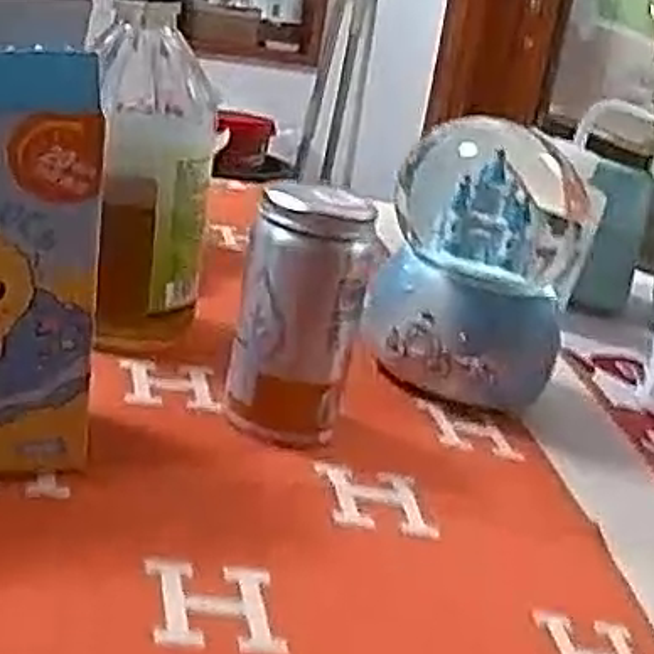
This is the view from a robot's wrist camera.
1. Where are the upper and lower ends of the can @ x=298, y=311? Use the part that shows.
x=320, y=182 and x=274, y=441
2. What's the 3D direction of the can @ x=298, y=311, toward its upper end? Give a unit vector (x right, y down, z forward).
(0.20, -0.94, -0.29)
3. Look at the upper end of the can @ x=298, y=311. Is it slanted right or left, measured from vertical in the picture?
right
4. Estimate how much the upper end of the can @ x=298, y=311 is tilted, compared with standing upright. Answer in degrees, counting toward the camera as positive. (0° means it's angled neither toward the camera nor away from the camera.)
-3
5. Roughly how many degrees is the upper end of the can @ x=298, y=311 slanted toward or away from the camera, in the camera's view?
toward by 17°
